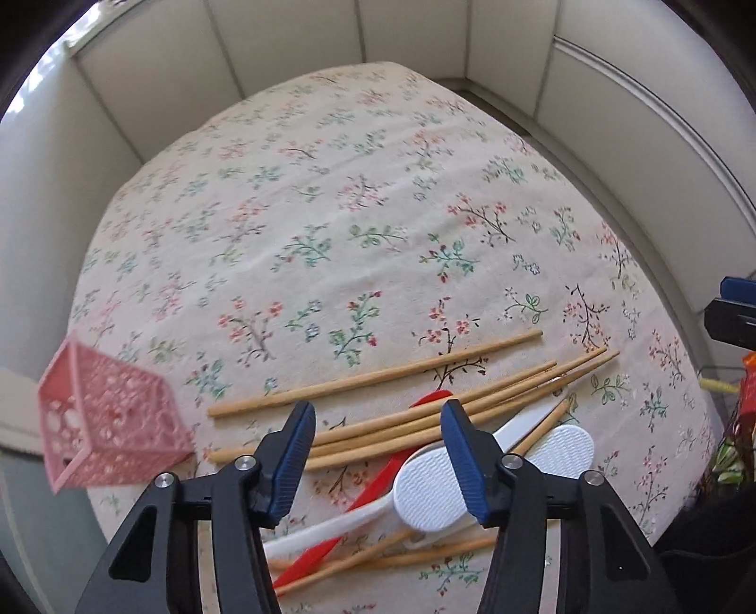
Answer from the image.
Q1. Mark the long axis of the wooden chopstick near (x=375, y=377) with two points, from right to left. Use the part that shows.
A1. (x=542, y=332) and (x=207, y=412)

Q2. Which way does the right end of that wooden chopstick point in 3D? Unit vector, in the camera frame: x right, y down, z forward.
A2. x=0.97, y=-0.24, z=0.02

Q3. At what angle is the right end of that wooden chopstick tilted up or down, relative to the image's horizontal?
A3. 14° up

